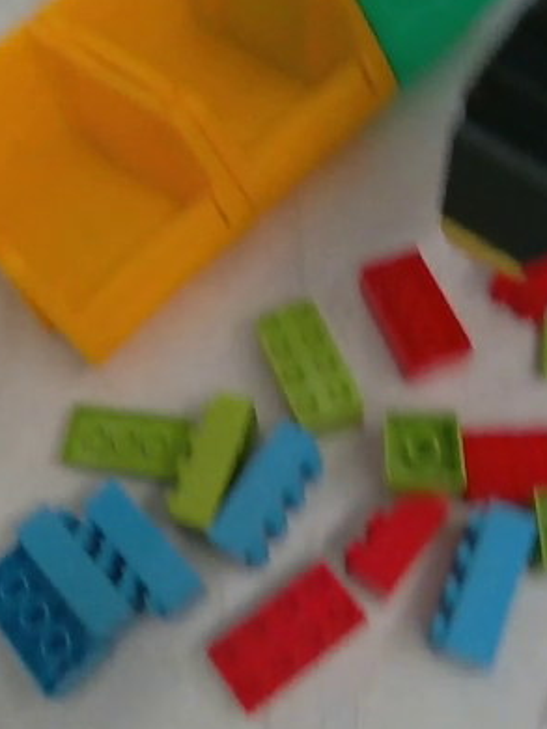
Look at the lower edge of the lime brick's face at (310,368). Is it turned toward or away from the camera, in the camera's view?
Toward.
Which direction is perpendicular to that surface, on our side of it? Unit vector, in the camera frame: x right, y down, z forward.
[-0.05, -0.45, -0.89]
